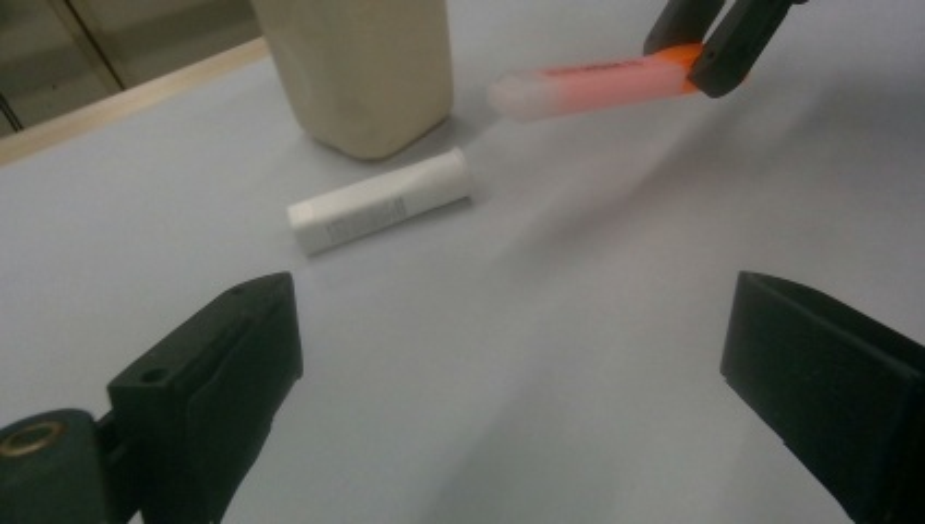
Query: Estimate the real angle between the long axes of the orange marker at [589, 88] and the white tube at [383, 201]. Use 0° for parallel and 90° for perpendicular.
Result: 10°
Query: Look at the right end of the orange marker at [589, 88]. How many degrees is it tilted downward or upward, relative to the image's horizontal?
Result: up by 8°
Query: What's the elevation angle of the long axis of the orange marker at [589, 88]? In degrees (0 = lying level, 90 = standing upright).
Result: 7°
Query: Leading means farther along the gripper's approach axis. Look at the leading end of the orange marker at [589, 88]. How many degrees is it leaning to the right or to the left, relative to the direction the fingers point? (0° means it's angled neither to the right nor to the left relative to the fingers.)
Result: right by 69°
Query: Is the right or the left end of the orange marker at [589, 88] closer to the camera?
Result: left
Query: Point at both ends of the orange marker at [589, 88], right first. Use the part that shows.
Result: [701, 71] and [489, 103]
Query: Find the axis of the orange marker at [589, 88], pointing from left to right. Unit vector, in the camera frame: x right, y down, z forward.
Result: (0.92, -0.24, 0.30)
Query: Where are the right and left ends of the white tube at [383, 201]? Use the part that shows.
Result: [468, 171] and [294, 232]
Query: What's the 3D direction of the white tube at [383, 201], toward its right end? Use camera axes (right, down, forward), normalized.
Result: (0.92, -0.35, 0.17)
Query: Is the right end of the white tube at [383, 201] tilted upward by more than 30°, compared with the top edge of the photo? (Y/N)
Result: N
